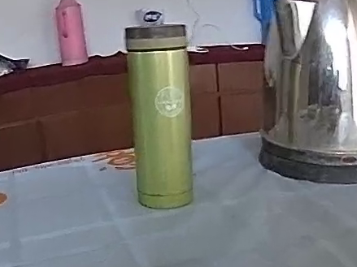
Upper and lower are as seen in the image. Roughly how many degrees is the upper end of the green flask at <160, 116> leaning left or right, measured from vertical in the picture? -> left by 3 deg
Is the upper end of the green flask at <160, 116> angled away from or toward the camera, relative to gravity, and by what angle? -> away from the camera by 3 deg
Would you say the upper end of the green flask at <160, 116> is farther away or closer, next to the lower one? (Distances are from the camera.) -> closer
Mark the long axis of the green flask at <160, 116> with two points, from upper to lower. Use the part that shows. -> <155, 24> and <165, 208>
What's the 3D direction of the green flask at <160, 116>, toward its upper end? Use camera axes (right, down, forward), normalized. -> x=-0.04, y=-0.98, z=-0.21
